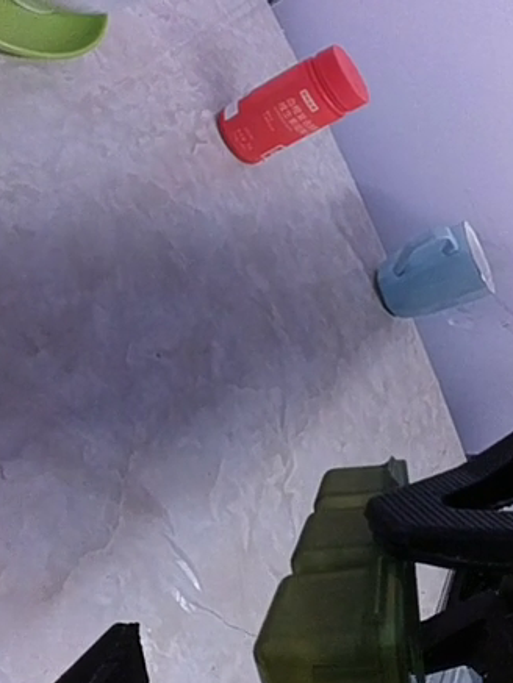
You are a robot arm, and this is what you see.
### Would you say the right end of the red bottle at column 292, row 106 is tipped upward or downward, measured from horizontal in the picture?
up

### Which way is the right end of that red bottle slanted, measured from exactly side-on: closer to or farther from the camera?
closer

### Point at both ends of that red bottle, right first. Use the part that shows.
column 359, row 71 and column 227, row 144

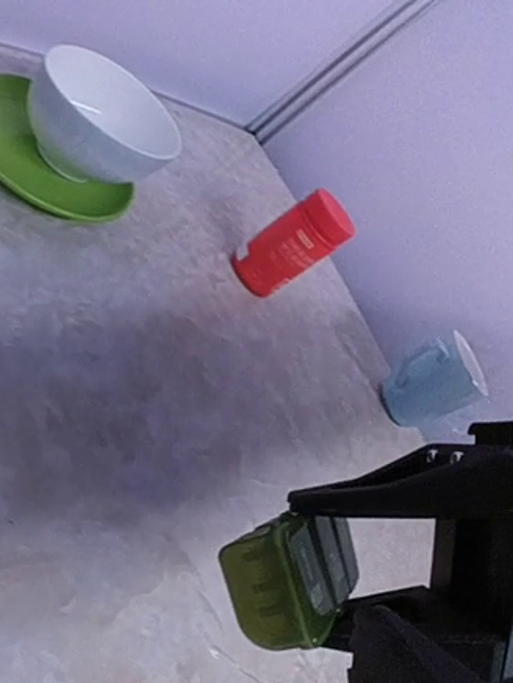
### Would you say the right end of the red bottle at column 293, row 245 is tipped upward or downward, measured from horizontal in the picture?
up

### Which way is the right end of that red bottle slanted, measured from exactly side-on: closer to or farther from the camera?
closer

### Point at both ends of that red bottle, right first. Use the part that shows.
column 343, row 208 and column 243, row 282

